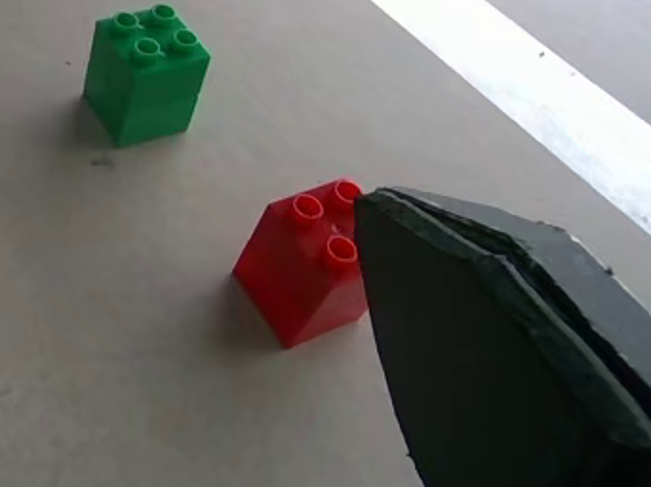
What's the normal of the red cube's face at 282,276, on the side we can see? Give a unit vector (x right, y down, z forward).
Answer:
[-0.69, 0.26, -0.67]
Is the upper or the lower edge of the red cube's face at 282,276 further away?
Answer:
lower
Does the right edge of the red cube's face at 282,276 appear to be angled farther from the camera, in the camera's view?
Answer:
no
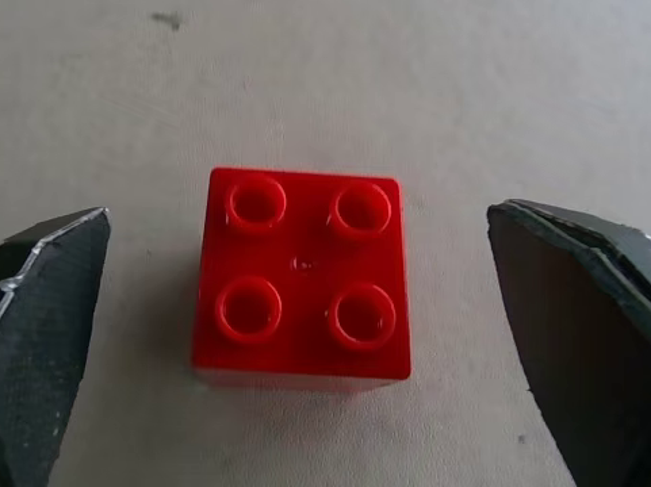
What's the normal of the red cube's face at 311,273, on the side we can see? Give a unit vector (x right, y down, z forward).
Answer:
[0.13, -0.26, -0.96]
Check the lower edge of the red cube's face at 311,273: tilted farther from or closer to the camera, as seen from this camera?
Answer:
closer
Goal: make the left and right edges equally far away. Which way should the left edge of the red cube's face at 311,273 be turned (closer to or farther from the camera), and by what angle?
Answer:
turn it 6° farther from the camera
